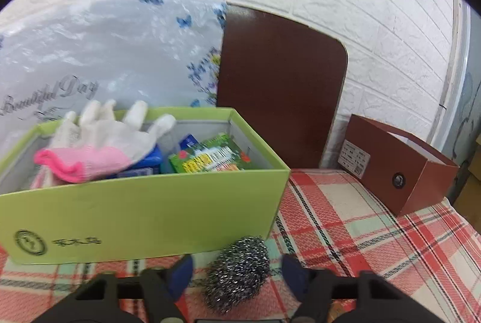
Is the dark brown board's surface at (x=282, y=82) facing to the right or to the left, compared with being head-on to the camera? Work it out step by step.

Normal (right, down, forward): (0.32, 0.44, -0.84)
Result: right

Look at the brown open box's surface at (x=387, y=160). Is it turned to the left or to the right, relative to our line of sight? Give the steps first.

Normal (right, down, forward): (-0.93, 0.03, -0.37)
Result: left

